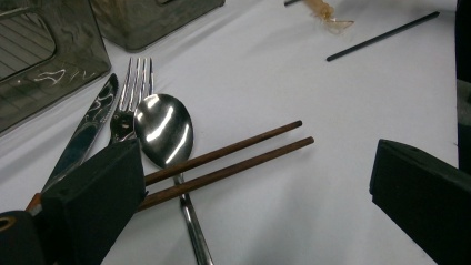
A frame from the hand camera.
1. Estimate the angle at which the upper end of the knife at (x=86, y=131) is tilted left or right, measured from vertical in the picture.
Right by 31°.
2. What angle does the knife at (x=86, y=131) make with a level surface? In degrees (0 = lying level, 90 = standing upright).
2°.
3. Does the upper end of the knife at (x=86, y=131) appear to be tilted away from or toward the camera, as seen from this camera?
Away.
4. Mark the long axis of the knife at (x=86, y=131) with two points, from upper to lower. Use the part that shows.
(x=119, y=76) and (x=48, y=194)
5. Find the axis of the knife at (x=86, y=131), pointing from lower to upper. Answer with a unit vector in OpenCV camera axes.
[0.04, -0.75, 0.66]
